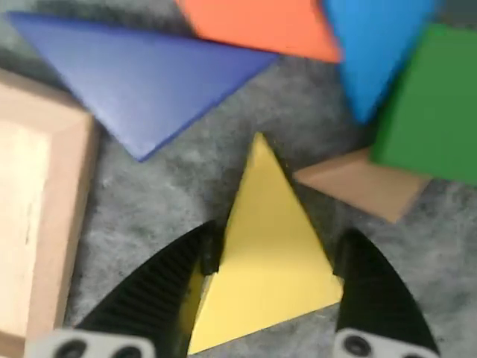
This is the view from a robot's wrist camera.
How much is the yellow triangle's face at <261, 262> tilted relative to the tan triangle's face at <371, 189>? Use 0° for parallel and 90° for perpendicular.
2 deg
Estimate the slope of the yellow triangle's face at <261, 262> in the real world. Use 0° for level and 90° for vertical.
2 deg
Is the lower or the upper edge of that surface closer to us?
the upper edge
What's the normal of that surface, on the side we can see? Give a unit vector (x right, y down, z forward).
(-0.03, 0.41, -0.91)
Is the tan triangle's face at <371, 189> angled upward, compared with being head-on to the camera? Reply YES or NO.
NO
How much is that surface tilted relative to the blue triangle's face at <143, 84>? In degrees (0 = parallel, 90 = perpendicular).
1 deg
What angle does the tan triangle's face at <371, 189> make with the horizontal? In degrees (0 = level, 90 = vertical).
1 deg
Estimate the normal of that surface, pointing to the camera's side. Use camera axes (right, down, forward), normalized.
(-0.05, 0.44, -0.90)
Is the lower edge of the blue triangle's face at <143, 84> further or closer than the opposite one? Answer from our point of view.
further
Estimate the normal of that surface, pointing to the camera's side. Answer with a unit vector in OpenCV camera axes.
(-0.02, 0.43, -0.90)
